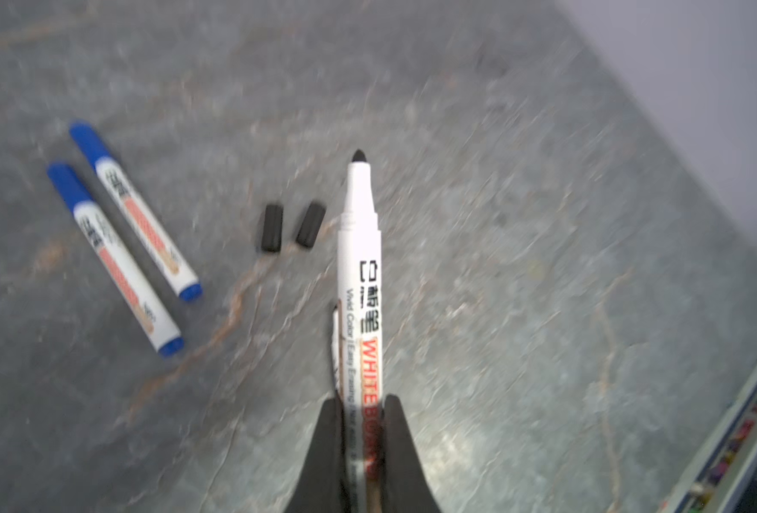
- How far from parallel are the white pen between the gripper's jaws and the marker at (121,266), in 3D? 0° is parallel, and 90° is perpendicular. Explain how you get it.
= Ends: lower (365,512); upper (357,149)
Axis, upper to lower (right, down, forward): [0.02, 1.00, -0.02]
Other ends: upper (54,163); lower (176,352)
Other axis, lower to upper: [-0.64, -0.76, 0.07]
Result: 39 degrees
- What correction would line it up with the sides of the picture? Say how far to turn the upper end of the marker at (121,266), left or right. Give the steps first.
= Ends: upper (54,163); lower (176,352)
Result: turn it right by 33 degrees
